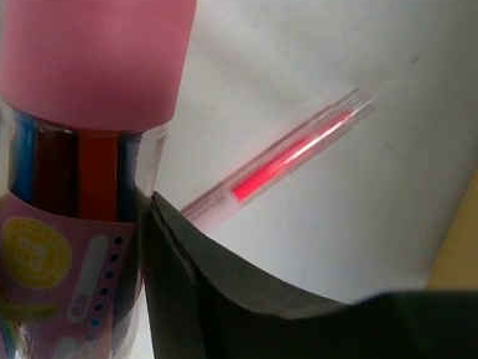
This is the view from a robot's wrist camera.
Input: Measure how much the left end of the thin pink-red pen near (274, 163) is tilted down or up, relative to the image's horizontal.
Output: 36 degrees down
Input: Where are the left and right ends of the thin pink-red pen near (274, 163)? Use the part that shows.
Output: (190, 224) and (368, 95)
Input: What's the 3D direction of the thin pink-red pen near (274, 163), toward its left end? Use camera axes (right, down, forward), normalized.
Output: (-0.79, 0.61, 0.06)
